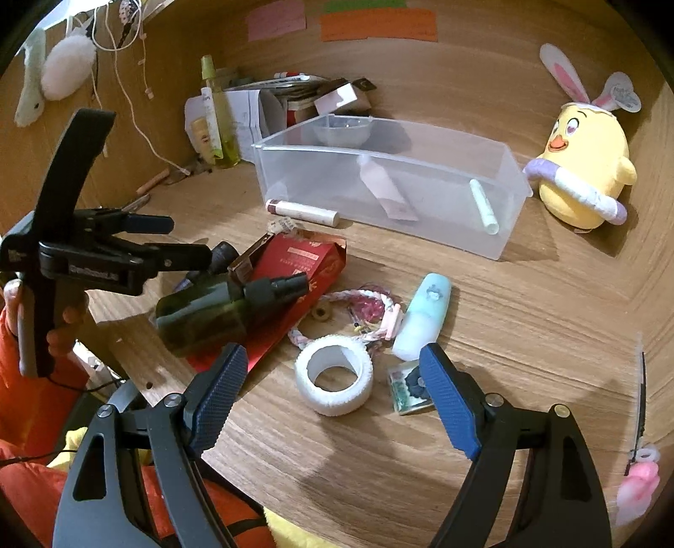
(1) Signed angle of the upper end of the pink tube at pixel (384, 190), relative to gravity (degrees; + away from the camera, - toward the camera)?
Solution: 7
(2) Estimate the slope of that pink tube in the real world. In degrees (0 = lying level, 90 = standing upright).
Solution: 53 degrees
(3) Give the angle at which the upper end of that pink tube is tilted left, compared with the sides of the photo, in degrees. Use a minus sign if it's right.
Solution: 35
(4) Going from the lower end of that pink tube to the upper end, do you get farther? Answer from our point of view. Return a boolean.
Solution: false
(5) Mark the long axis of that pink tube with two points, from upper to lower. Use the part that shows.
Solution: (359, 155) and (408, 226)
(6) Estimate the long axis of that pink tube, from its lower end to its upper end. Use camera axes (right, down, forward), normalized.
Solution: [-0.60, -0.69, -0.39]
